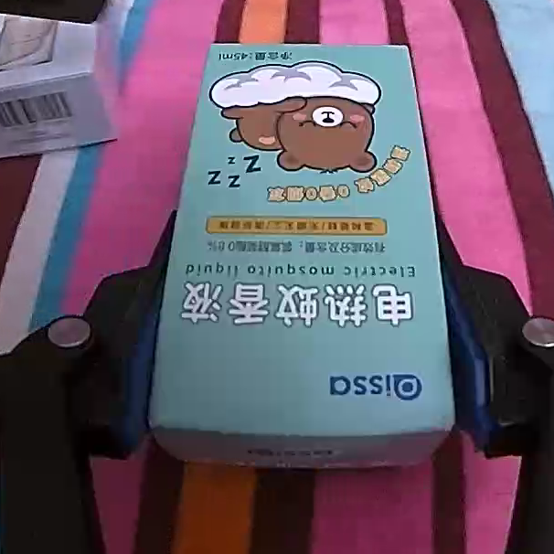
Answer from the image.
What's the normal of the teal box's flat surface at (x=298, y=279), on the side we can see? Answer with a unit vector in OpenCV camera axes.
[0.00, -0.42, -0.91]

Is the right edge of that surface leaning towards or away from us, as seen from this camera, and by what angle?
away by 2 degrees

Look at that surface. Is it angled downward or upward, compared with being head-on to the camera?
up

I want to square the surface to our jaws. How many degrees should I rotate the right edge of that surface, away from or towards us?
turn it towards us by 2 degrees

